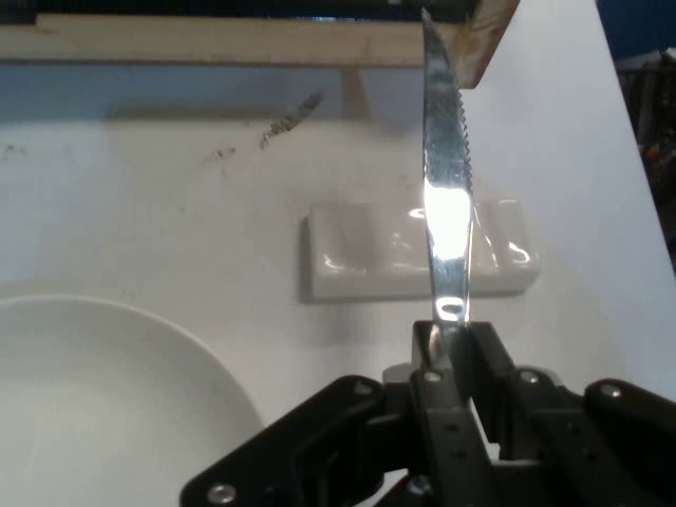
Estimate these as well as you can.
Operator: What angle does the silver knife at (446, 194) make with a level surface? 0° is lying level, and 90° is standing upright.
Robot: 7°
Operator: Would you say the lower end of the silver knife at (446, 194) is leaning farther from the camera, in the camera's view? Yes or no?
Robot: no
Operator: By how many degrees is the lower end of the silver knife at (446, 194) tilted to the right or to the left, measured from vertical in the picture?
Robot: 3° right
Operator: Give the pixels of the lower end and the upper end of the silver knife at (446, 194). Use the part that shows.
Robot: (455, 370) and (438, 8)
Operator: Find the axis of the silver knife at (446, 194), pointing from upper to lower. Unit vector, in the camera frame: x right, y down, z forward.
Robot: [0.00, 0.95, -0.30]
